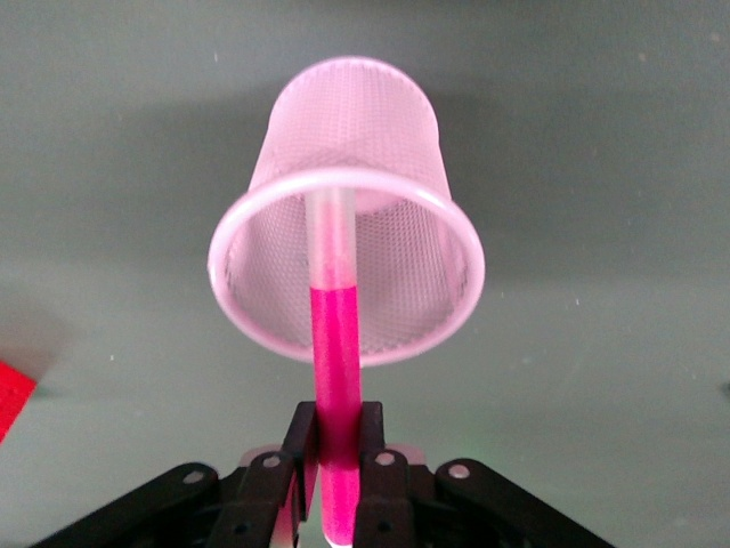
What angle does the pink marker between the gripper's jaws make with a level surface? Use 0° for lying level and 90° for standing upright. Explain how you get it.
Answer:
Ends: upper (330, 187); lower (340, 546)
Axis, lower to upper (right, down, forward): [-0.01, -0.99, -0.13]
Up: [0.00, 0.70, -0.71]
Result: 37°.
